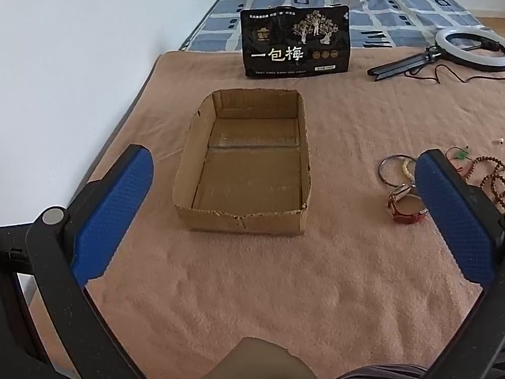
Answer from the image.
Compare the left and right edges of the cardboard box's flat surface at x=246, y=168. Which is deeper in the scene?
left
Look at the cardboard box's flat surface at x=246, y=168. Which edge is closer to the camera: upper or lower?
lower
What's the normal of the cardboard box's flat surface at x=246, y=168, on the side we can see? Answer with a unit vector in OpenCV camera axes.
(-0.11, -0.62, -0.78)
